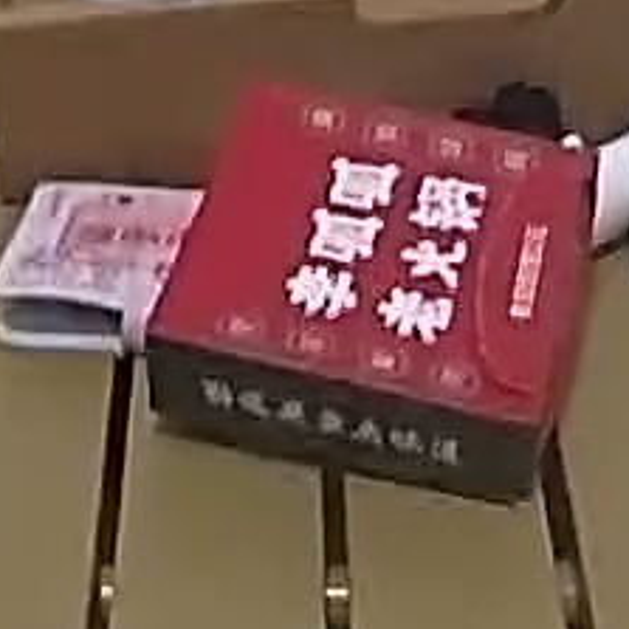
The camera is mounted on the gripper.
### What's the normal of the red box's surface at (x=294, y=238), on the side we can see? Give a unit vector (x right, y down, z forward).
[0.04, -0.66, -0.75]

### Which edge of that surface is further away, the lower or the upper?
The upper edge

